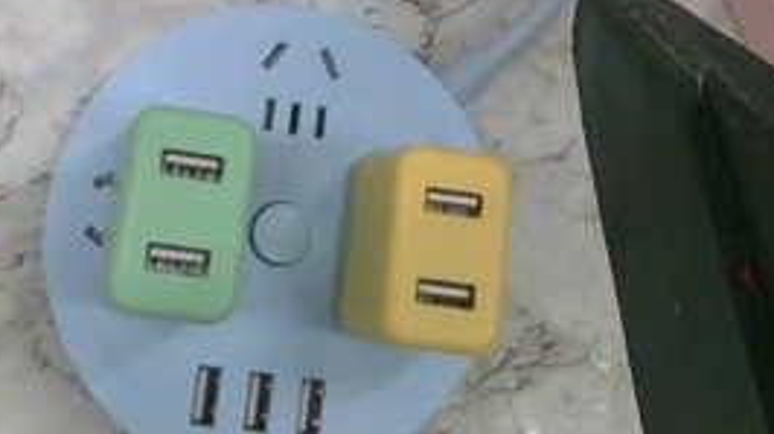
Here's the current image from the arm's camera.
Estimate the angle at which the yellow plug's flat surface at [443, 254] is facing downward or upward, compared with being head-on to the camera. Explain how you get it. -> Normal (right, down, forward): [0.27, -0.03, -0.96]
Result: Up by 1 degree.
